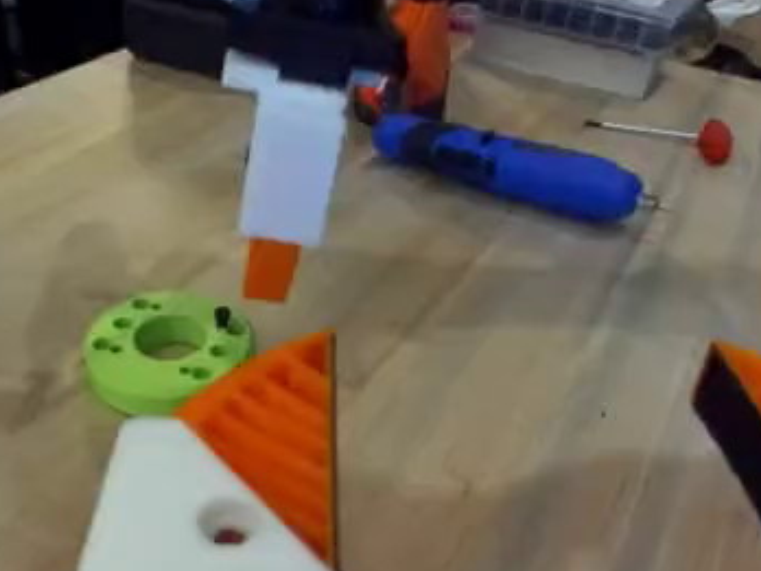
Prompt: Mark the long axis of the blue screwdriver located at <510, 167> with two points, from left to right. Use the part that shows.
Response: <374, 130> and <655, 206>

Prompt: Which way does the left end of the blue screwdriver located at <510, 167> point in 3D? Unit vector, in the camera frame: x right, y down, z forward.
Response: x=-0.87, y=-0.32, z=0.37

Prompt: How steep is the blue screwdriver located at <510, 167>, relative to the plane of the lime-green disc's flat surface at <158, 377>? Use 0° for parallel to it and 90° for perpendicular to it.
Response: 1°

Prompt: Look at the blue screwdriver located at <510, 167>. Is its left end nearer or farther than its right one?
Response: farther

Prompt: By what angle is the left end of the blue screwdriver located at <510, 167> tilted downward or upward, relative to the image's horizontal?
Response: 15° upward

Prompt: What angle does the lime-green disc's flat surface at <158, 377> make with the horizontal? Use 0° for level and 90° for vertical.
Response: 1°

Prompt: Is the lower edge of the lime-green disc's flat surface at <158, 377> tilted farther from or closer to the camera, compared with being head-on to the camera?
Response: closer to the camera

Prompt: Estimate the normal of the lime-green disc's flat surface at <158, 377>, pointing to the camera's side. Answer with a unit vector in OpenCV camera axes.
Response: x=0.08, y=-0.81, z=-0.58

